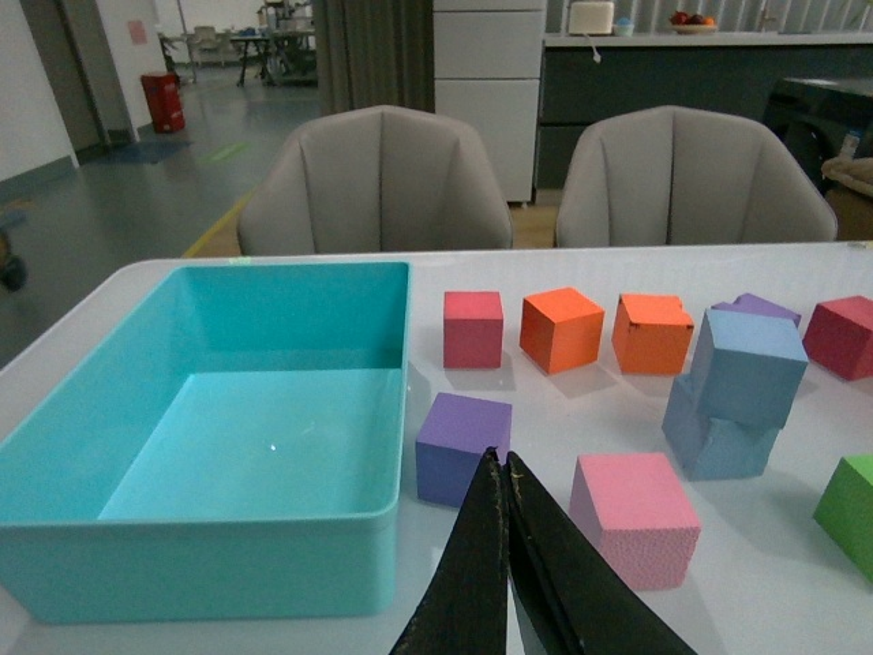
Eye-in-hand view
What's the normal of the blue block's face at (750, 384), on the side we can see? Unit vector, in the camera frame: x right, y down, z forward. [-0.31, 0.50, -0.81]
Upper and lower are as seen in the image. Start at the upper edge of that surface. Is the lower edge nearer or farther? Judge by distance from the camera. farther
